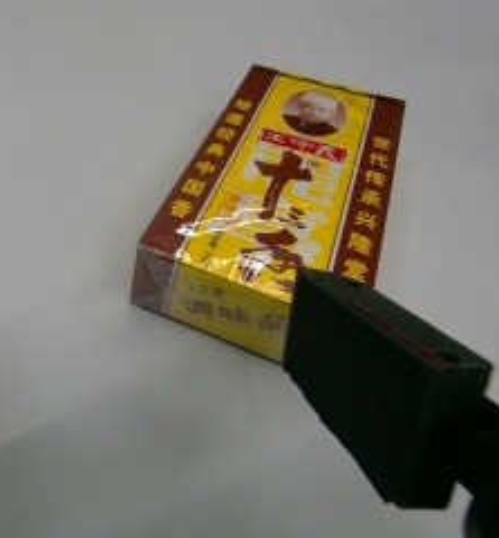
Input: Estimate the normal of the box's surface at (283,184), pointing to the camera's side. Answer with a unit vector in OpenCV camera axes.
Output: [0.26, -0.65, -0.71]
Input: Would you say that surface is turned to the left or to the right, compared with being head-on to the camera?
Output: Right.
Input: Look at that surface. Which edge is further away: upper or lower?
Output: Upper.
